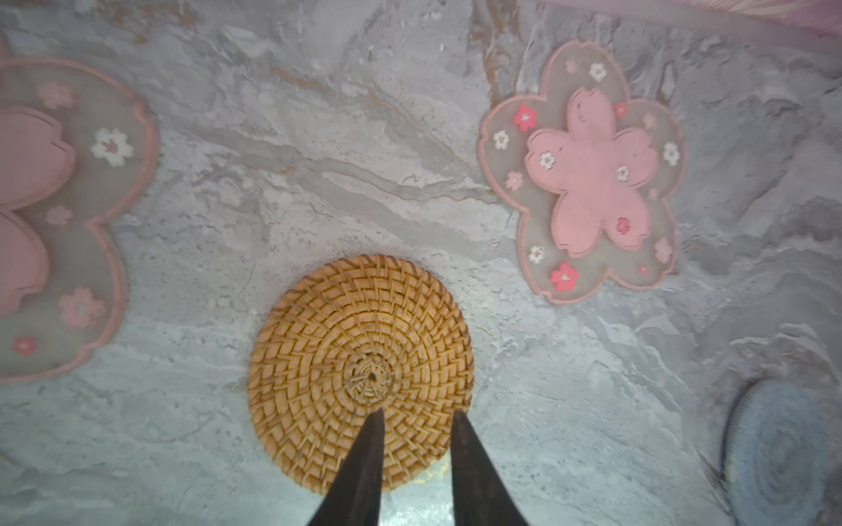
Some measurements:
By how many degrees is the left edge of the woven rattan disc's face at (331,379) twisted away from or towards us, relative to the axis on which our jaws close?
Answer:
towards by 14 degrees
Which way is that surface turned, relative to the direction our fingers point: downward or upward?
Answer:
up
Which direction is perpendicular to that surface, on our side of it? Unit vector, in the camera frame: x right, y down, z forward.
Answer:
x=0.26, y=-0.03, z=-0.97
